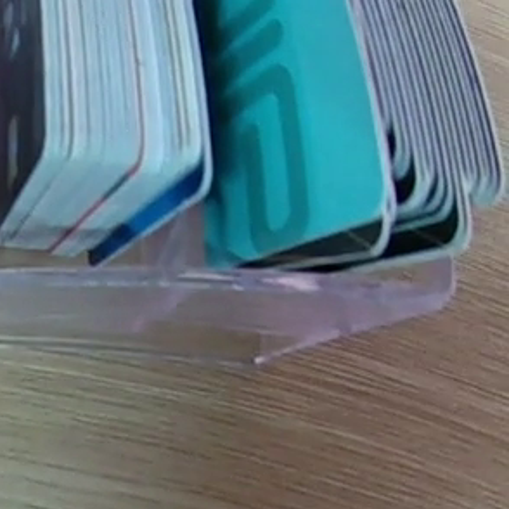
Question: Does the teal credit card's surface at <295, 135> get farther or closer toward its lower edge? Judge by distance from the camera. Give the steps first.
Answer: Normal (right, down, forward): (-0.82, -0.14, -0.55)
Result: Closer.

